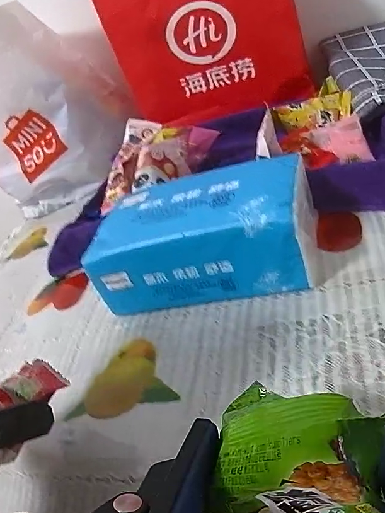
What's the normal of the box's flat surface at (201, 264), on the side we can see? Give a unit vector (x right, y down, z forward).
x=-0.27, y=0.57, z=-0.78

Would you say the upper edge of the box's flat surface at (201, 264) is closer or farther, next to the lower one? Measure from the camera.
closer

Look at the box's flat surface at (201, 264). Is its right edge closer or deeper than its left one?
closer

